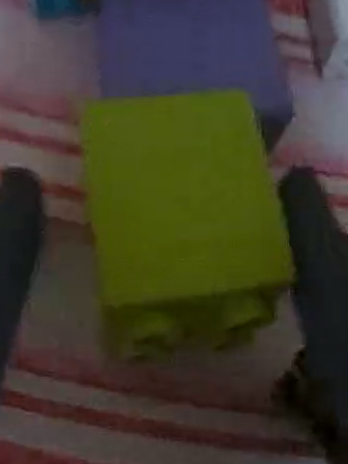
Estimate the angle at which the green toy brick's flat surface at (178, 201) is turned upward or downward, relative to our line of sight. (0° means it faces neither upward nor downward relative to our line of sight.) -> Up by 23 deg.
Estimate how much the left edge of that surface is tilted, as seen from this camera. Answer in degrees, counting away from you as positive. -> -5
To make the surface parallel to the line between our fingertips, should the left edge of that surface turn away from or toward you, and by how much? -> Turn it away from me by 2 deg.
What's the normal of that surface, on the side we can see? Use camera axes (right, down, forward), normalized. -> [0.07, -0.35, -0.94]
